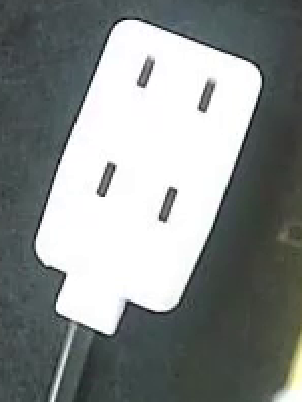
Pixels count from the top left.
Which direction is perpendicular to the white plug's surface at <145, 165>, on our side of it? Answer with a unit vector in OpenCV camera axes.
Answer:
x=0.08, y=-0.06, z=-0.99
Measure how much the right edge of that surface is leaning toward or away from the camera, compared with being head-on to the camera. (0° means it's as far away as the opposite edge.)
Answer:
away from the camera by 5 degrees
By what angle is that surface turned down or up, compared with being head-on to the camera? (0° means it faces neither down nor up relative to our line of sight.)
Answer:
up by 6 degrees
